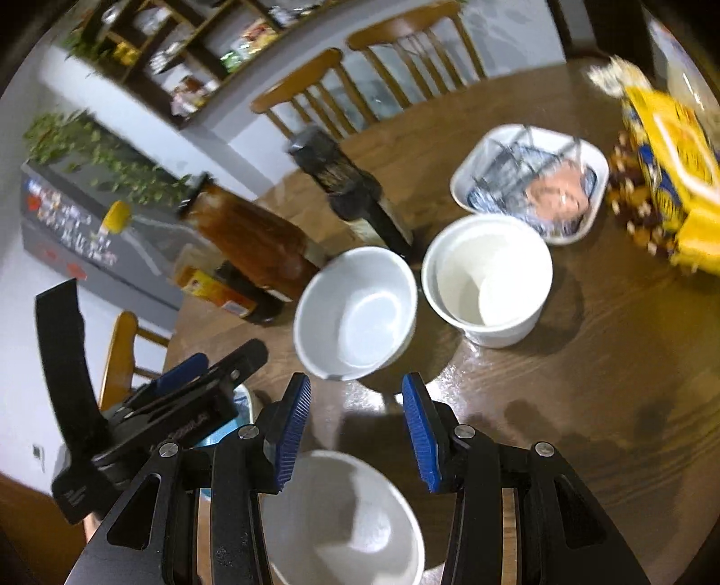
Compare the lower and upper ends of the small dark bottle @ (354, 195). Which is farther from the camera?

lower

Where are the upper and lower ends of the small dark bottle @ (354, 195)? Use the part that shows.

(297, 134) and (408, 259)

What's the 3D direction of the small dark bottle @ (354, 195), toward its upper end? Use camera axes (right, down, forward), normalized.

x=-0.57, y=-0.48, z=-0.67

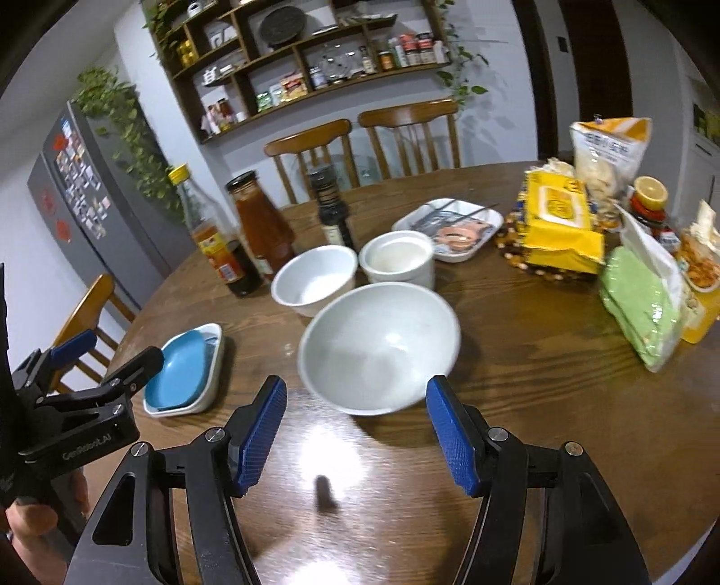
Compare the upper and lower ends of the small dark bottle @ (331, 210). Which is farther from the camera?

lower

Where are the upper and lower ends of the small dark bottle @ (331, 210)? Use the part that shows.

(319, 165) and (344, 254)

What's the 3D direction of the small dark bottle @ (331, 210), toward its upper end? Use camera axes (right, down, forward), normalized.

x=-0.22, y=-0.79, z=-0.57

